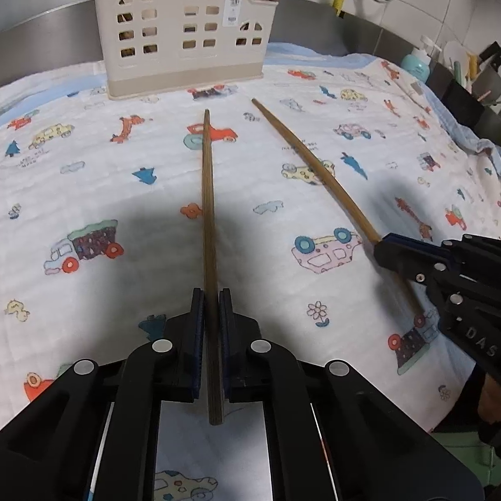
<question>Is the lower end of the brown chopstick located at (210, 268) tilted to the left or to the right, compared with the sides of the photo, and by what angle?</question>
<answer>2° right</answer>
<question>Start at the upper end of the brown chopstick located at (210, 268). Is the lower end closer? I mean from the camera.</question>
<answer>Yes</answer>
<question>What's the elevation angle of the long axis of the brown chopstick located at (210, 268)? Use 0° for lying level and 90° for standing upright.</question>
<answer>0°</answer>
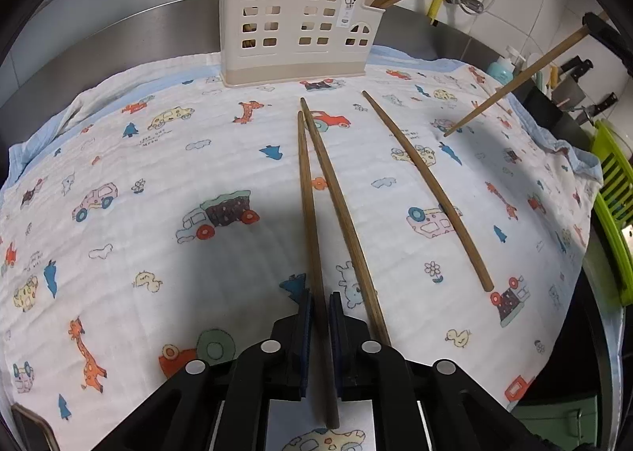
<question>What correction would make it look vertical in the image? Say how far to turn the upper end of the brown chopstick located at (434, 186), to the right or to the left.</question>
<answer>Turn it 33° right</answer>
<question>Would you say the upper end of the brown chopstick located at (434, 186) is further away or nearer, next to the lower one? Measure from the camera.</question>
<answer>Further away</answer>
